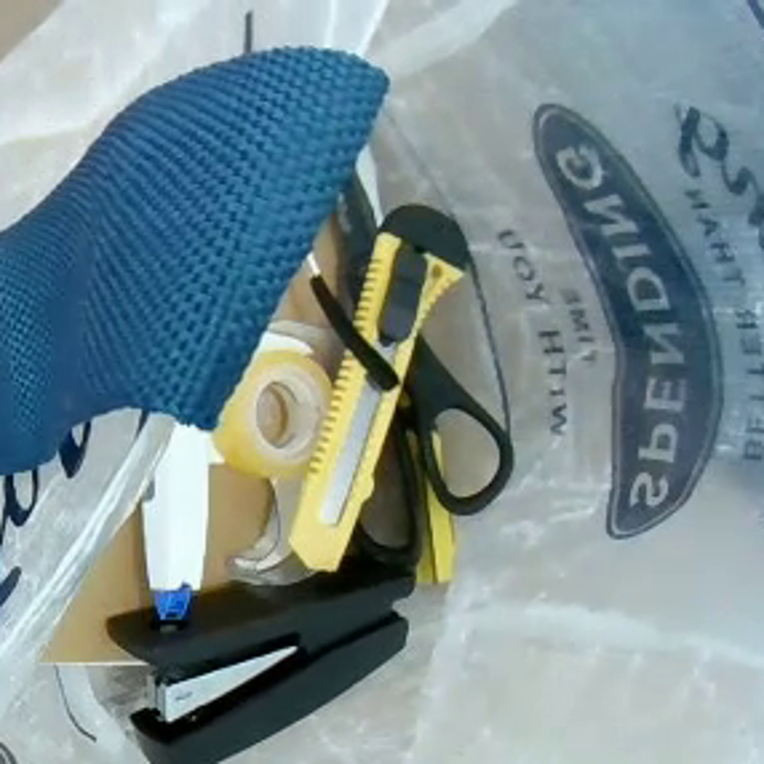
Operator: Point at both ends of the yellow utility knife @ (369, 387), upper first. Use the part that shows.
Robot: (424, 206) and (305, 565)
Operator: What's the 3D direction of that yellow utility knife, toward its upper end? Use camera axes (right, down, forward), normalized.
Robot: [0.33, -0.93, 0.15]
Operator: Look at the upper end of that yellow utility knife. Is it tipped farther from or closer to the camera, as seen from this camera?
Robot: Farther
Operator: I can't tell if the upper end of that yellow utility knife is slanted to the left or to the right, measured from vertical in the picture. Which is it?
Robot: Right
